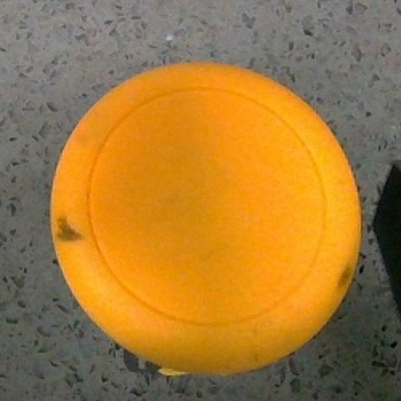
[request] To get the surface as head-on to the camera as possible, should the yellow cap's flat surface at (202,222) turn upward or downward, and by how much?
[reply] Turn it 10° down.
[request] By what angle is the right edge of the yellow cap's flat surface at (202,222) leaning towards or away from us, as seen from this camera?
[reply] 5° away.
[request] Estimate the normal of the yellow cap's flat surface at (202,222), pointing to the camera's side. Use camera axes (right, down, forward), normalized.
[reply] x=0.08, y=-0.21, z=-0.97
